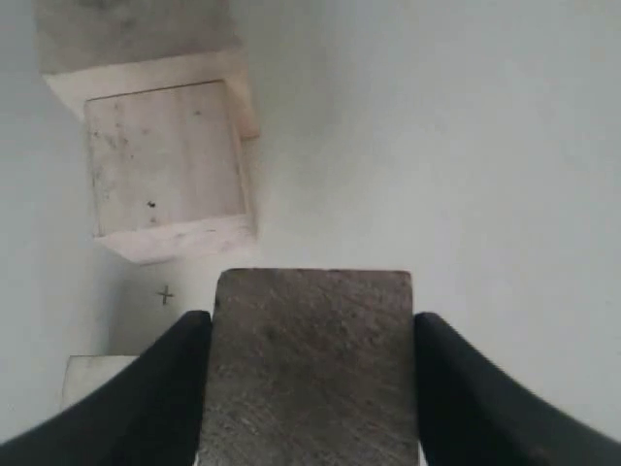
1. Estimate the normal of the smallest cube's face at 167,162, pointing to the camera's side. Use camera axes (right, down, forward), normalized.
(0.04, -0.24, -0.97)
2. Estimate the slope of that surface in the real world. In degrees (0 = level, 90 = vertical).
1 degree
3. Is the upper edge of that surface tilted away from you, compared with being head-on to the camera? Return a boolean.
true
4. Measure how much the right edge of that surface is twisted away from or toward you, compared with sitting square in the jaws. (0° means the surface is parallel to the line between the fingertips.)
1 degree away from me
